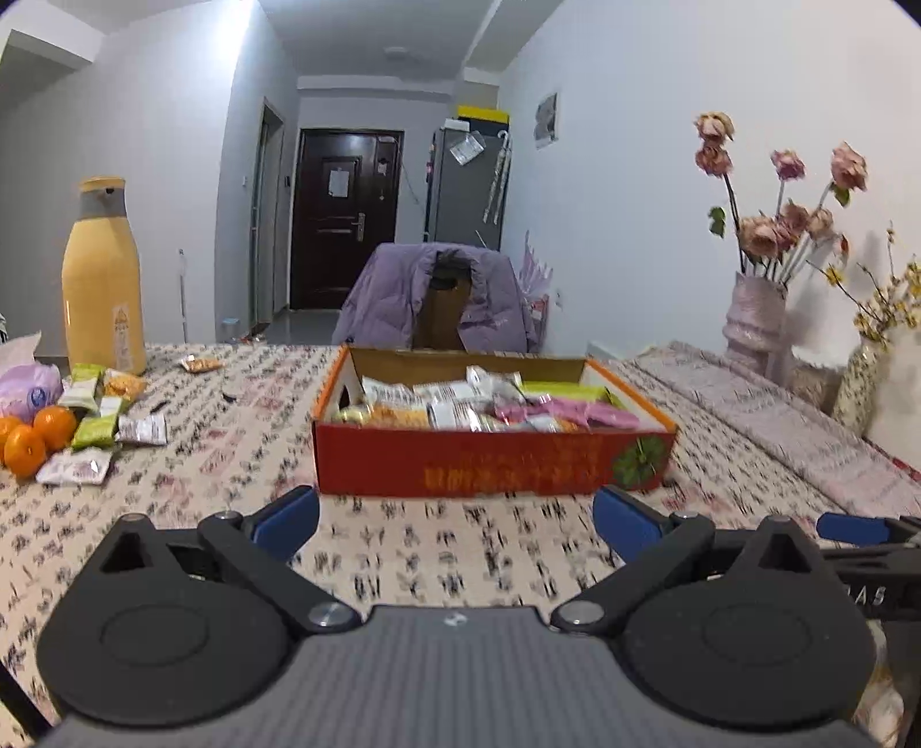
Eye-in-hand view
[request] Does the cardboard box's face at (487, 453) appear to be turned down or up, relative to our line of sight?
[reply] down
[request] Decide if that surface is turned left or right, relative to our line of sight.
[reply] right
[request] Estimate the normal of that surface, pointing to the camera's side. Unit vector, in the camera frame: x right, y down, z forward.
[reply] x=0.13, y=0.38, z=-0.92
